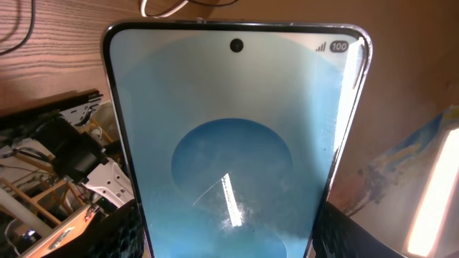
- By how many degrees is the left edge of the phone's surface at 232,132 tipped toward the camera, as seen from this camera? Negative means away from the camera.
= 0
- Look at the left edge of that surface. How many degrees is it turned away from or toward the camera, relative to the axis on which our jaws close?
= 0 deg.
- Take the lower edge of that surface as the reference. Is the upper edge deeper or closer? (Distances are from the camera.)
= Closer.
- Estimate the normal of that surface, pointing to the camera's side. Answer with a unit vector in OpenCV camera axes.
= x=-0.01, y=0.44, z=-0.90
